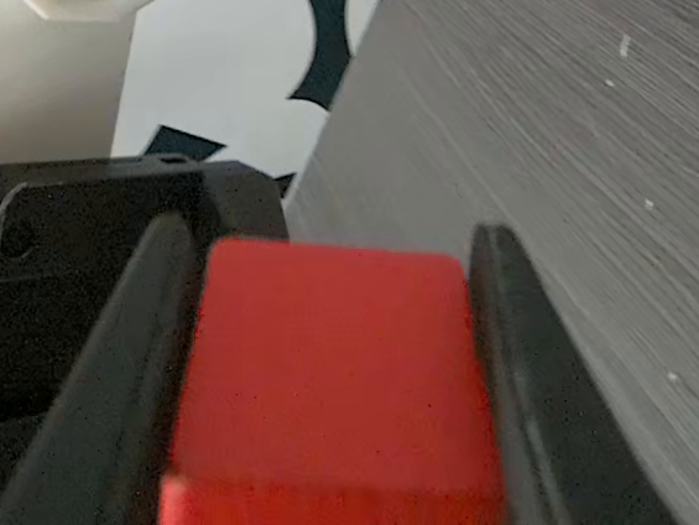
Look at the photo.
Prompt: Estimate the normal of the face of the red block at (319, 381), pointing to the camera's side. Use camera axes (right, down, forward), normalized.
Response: (0.06, -0.77, -0.64)

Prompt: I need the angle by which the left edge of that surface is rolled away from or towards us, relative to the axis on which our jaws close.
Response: Towards by 3 deg

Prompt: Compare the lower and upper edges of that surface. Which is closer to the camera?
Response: Lower

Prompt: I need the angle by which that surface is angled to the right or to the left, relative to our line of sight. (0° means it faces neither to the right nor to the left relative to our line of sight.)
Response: Right by 3 deg

